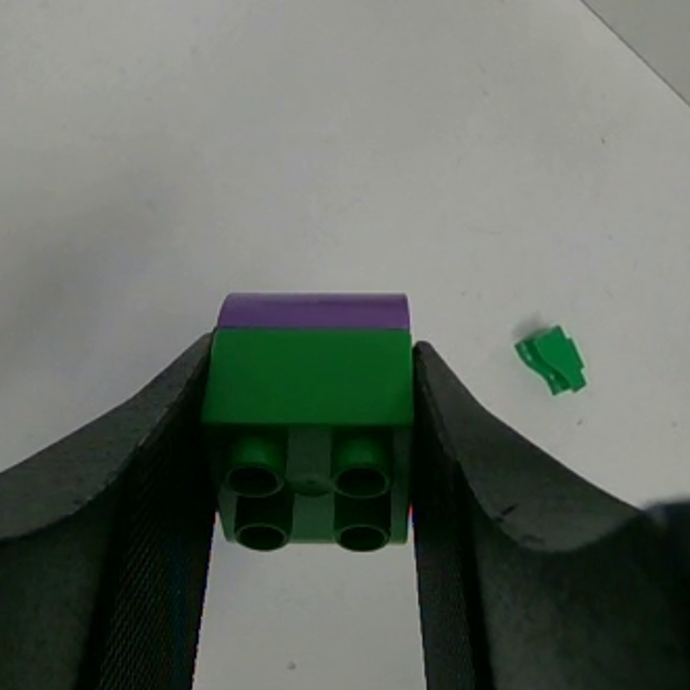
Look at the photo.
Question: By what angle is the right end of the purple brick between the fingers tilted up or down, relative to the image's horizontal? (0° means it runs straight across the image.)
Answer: 0 deg

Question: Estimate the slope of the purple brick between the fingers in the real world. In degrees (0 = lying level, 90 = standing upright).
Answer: 31 deg

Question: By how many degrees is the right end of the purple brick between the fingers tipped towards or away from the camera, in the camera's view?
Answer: towards by 5 deg

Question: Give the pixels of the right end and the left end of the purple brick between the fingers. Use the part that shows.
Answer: (x=408, y=311) and (x=218, y=311)

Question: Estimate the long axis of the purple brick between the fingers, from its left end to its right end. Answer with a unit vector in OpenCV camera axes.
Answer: x=1.00, y=0.00, z=-0.05

